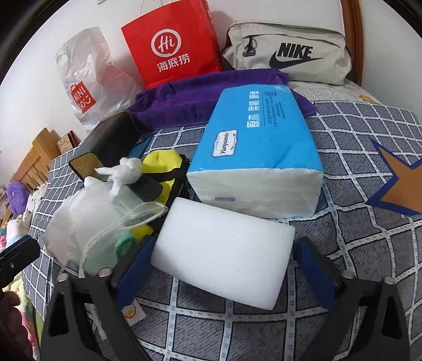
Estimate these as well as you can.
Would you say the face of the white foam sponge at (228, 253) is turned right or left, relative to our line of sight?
left
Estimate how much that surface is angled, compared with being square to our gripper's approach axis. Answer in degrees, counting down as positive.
-43
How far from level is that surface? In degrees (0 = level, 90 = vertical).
10°
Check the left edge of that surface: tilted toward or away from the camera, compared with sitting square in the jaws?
away
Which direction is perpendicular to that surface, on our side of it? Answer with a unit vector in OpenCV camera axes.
(-0.24, -0.50, -0.83)
